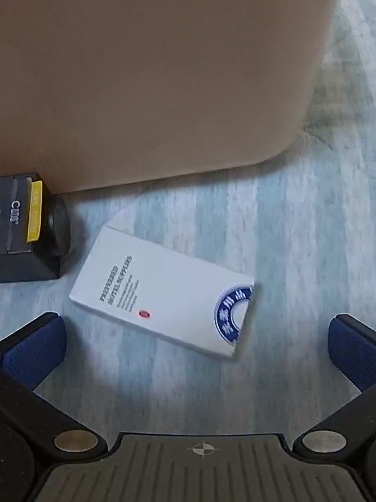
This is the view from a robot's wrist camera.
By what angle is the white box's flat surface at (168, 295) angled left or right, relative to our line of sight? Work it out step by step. Normal (right, down, forward): (0.05, -0.34, -0.94)
Result: right by 1°
